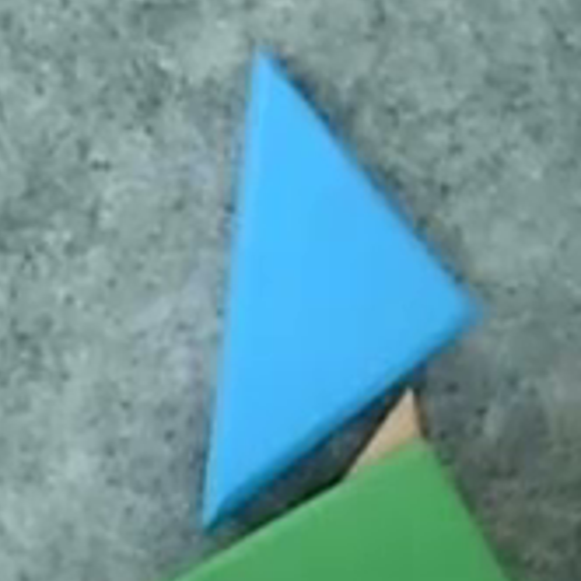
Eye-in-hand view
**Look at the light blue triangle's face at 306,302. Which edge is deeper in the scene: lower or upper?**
the upper edge

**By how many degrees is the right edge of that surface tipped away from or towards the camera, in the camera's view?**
5 deg away from the camera

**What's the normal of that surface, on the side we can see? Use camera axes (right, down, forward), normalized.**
(0.08, -0.18, -0.98)

